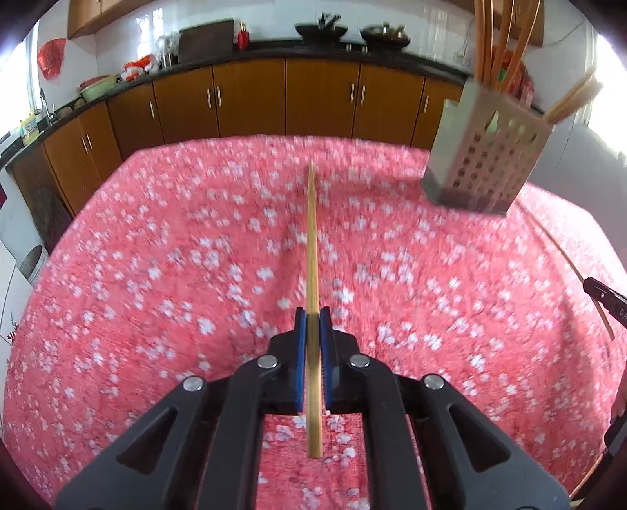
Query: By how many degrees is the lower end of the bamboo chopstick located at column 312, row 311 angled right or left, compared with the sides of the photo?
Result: 1 degree right
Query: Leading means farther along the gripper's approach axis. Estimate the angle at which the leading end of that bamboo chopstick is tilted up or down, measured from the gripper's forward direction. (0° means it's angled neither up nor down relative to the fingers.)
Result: 34 degrees up
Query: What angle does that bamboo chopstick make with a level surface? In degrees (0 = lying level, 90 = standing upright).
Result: 0 degrees
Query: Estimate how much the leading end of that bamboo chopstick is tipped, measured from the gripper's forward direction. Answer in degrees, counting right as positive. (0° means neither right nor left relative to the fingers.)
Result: 0
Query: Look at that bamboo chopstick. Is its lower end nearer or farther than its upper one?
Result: nearer
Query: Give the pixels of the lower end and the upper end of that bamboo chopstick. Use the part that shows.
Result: column 314, row 458 and column 311, row 162
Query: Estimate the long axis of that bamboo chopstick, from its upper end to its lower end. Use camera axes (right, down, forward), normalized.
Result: [0.01, 0.76, -0.65]
